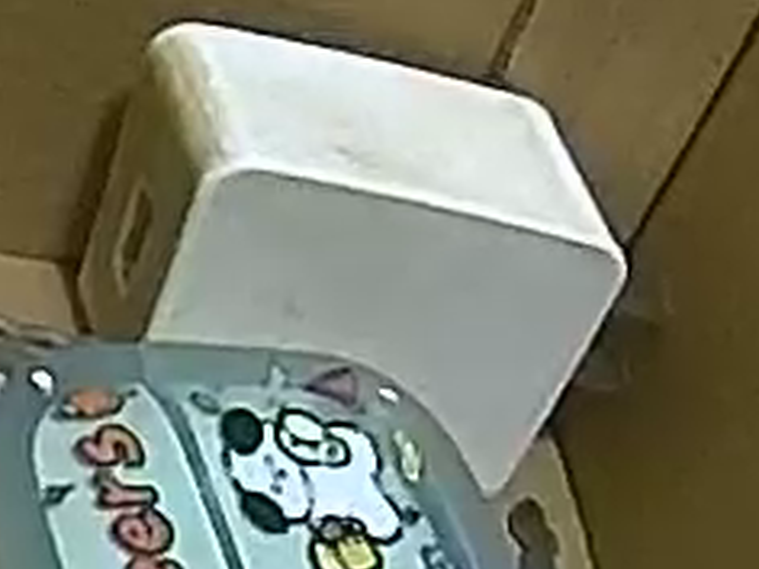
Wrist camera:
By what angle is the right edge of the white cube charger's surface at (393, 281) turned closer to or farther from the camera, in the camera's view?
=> 14 degrees farther from the camera
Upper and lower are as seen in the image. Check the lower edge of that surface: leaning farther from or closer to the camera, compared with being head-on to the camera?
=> farther from the camera
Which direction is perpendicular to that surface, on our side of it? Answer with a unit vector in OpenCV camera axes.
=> x=0.18, y=0.64, z=-0.75
